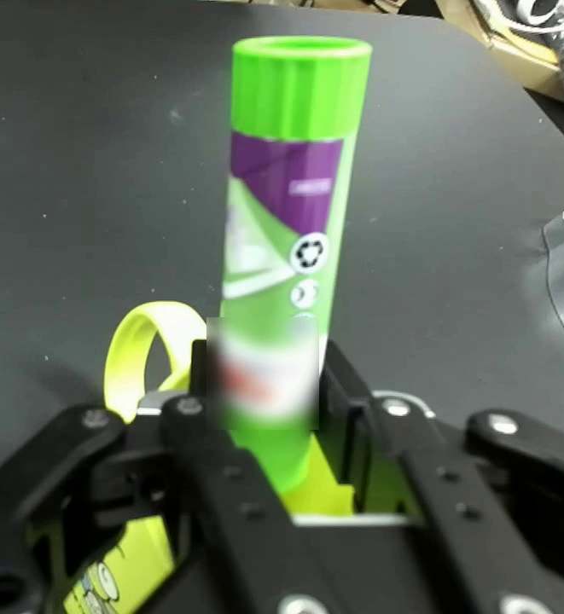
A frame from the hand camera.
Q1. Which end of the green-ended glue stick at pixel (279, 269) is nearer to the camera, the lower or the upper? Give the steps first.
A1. Ends: upper (301, 36); lower (258, 488)
Axis, lower to upper (right, down, forward): x=0.09, y=-0.90, z=-0.42
Result: The upper end.

